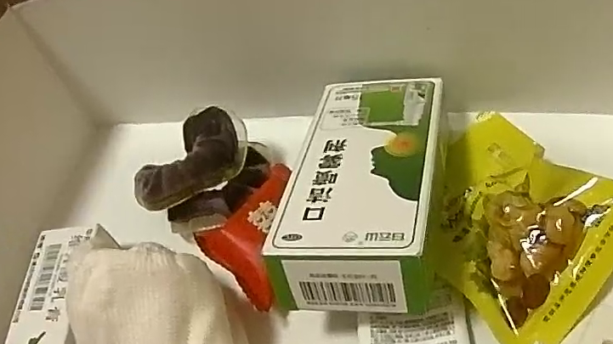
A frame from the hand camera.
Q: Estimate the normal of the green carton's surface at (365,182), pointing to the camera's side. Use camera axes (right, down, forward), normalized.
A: (-0.22, -0.78, -0.59)
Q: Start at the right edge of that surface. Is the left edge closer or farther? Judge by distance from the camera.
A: Farther.
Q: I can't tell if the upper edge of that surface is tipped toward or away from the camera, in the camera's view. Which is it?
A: Away.
